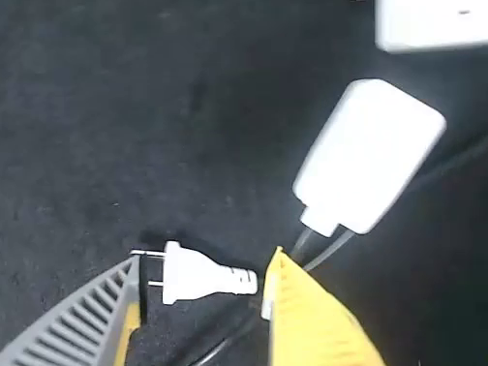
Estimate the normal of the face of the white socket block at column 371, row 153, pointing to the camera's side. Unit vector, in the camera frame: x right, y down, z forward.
(-0.01, 0.15, -0.99)

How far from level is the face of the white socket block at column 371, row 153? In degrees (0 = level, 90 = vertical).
7 degrees

